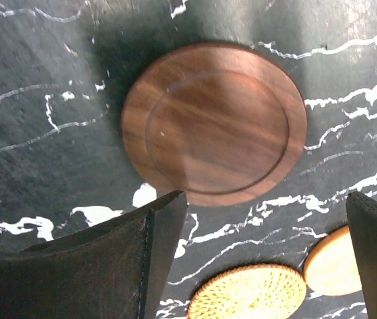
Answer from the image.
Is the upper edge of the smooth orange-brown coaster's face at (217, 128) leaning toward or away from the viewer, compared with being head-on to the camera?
toward the viewer
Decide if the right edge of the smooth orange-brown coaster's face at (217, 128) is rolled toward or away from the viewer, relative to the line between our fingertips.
away from the viewer
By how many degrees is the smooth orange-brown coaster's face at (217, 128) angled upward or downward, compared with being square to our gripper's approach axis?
upward by 14 deg
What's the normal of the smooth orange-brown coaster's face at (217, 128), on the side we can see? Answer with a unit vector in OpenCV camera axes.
(0.00, 0.57, -0.82)
